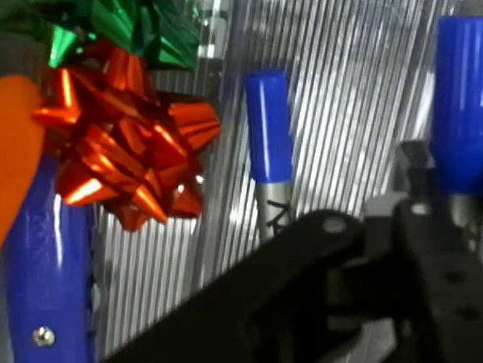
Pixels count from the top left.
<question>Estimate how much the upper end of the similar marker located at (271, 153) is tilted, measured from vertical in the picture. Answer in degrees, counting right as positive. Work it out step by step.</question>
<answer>Ends: upper (266, 69); lower (276, 238)
Result: -3</answer>
